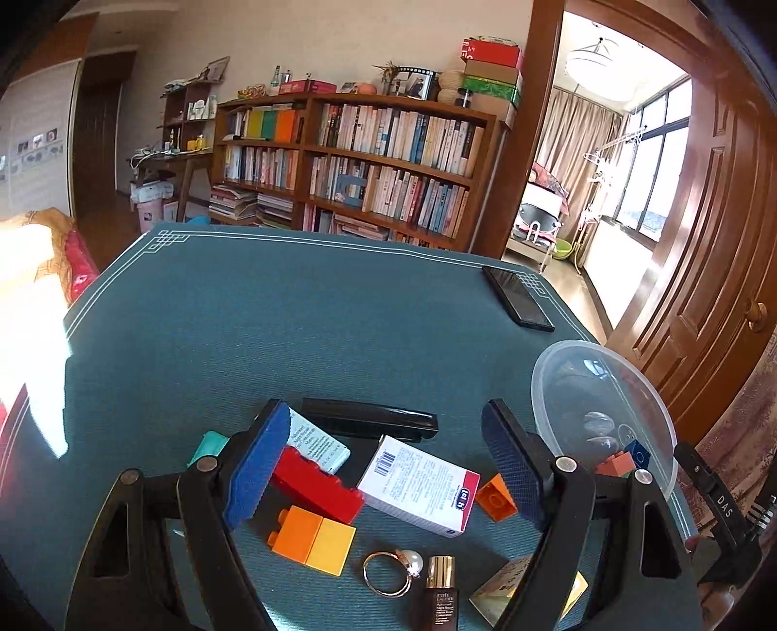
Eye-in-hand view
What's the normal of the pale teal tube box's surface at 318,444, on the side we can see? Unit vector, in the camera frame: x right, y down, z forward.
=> x=0.23, y=-0.76, z=-0.61
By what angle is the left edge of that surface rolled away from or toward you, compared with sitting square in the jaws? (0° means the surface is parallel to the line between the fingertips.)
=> 12 degrees toward
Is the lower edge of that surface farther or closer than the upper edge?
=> closer
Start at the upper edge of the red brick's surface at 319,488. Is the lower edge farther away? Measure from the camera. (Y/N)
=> N
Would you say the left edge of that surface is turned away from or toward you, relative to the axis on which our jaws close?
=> toward
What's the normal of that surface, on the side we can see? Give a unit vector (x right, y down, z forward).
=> x=0.22, y=-0.80, z=-0.55
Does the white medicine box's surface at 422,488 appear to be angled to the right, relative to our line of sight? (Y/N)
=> Y
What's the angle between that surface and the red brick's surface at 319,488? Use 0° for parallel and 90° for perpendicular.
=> 4 degrees
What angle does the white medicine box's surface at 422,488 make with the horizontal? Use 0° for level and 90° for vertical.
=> 2 degrees
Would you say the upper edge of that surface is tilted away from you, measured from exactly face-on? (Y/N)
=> Y
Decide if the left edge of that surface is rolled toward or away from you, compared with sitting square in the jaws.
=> toward
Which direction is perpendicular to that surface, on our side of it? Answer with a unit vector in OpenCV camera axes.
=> x=0.21, y=-0.77, z=-0.61
